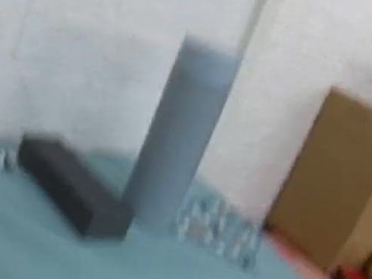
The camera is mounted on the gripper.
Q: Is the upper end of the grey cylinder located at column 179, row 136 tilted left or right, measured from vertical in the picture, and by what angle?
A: 22 degrees right.
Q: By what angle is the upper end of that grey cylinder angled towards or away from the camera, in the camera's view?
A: 15 degrees towards.
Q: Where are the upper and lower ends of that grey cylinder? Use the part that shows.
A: column 214, row 47 and column 141, row 224
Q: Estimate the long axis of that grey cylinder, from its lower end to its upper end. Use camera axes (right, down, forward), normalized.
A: (0.38, -0.89, -0.26)
